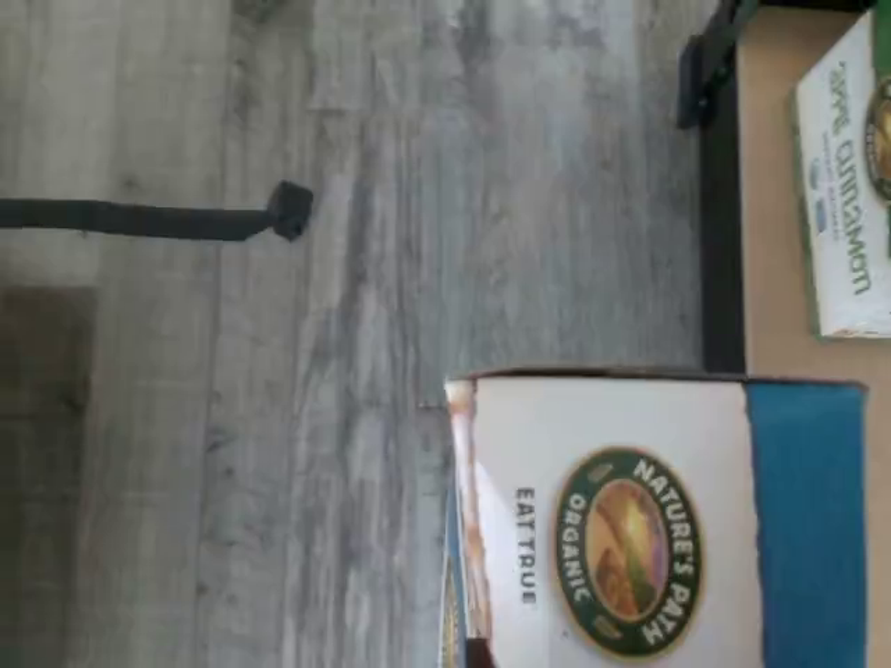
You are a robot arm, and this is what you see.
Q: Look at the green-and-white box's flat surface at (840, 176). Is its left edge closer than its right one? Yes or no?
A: no
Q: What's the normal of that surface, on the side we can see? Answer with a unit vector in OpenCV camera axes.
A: (-1.00, 0.02, -0.03)
